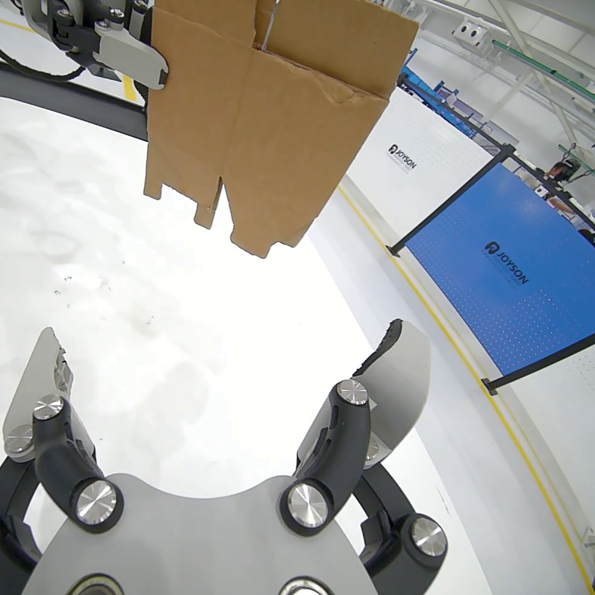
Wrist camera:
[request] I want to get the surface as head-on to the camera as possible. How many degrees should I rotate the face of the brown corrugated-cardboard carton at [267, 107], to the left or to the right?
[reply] Turn it 18 degrees right.
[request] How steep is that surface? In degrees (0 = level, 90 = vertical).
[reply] 85 degrees.
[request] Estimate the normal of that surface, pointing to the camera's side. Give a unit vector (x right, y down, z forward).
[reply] (-0.24, 0.60, -0.76)
